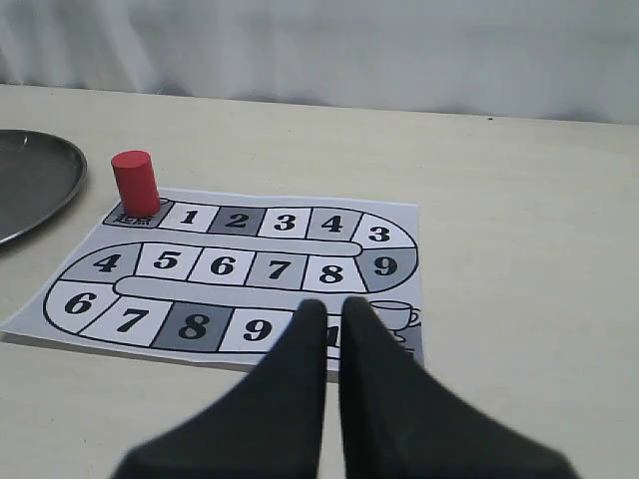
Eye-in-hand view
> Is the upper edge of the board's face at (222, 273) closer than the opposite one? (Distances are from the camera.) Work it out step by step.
Normal (right, down, forward): [0.02, -0.80, -0.61]
Result: Nope
